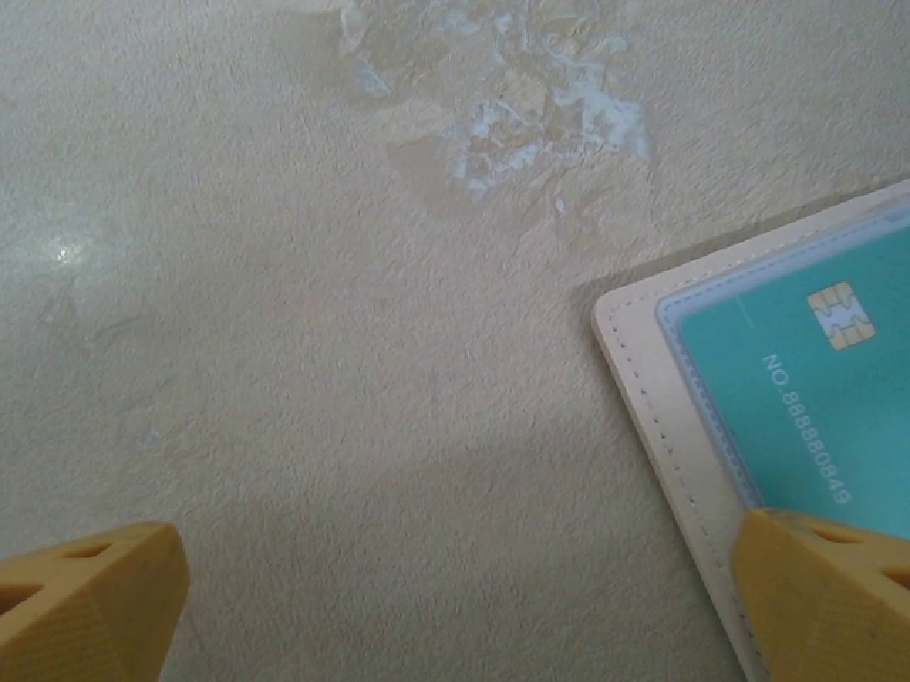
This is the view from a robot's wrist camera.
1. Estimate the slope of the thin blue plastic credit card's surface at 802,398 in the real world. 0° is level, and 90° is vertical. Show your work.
Normal (right, down, forward): (-0.11, -0.20, -0.97)
Up: (-0.06, -0.18, -0.98)
Result: 4°
